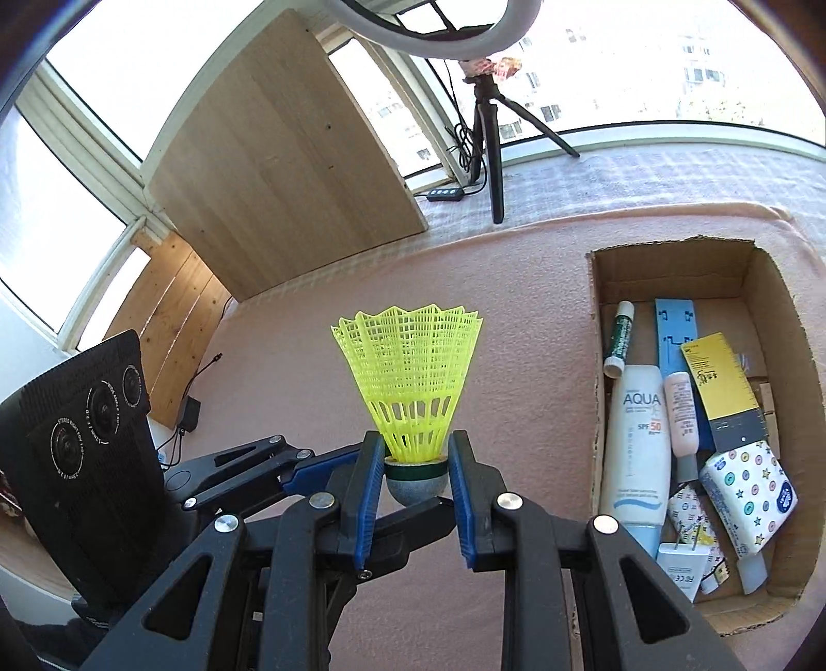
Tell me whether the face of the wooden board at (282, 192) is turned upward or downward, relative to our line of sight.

Down

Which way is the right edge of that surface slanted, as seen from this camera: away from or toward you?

Toward

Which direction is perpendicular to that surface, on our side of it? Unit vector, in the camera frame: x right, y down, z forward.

(-0.28, 0.72, -0.63)

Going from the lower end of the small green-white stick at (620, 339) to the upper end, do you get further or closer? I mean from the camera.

Further

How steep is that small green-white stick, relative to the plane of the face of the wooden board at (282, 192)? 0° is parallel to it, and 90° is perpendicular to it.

72 degrees

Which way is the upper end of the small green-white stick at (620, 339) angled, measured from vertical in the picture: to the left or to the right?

Right

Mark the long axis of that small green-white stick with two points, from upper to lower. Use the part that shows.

(627, 301) and (610, 378)

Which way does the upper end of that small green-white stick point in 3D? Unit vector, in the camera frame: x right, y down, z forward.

(0.54, -0.72, 0.44)

